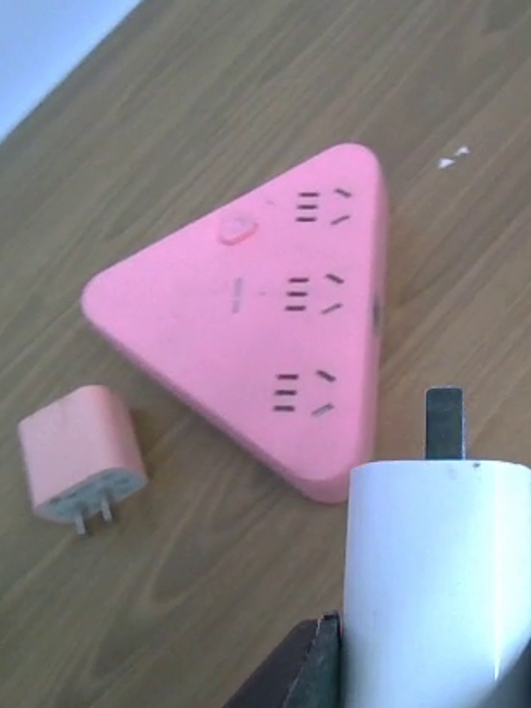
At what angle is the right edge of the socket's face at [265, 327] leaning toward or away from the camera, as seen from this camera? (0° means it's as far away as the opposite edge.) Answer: 17 degrees toward the camera
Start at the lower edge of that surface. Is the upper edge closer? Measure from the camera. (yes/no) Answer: no
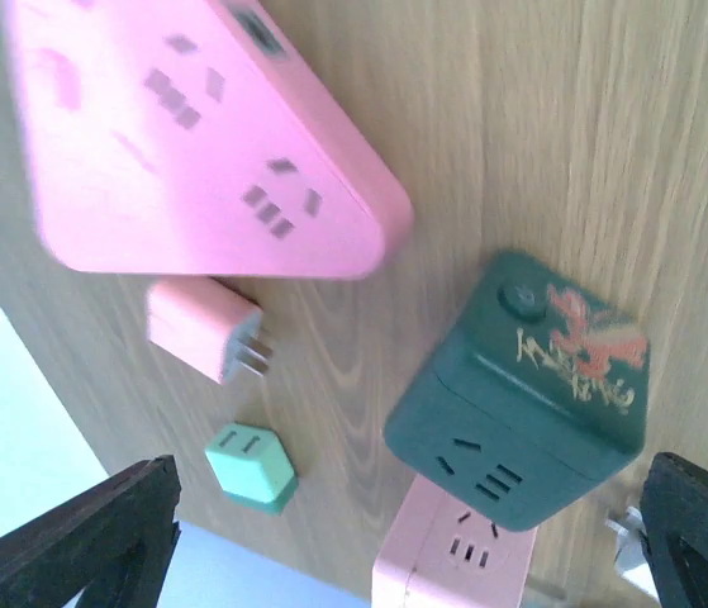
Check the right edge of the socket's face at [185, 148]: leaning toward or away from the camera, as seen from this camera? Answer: toward the camera
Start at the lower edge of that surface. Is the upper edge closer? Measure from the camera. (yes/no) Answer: yes
